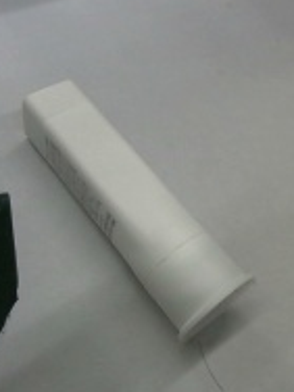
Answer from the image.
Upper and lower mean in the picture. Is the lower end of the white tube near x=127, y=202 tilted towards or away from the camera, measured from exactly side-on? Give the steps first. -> Ends: lower x=219, y=312; upper x=35, y=91
Axis, upper to lower (right, down, forward): x=0.61, y=0.71, z=-0.34
Result: towards
